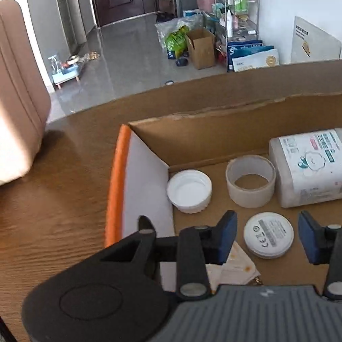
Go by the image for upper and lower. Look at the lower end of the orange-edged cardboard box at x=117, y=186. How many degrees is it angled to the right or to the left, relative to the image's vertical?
6° to the left
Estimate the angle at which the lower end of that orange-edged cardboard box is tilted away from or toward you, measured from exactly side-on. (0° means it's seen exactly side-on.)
41° toward me
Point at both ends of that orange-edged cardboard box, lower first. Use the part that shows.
x=113, y=248 and x=126, y=124
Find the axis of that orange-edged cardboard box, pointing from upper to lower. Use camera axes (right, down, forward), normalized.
x=0.04, y=0.73, z=-0.68
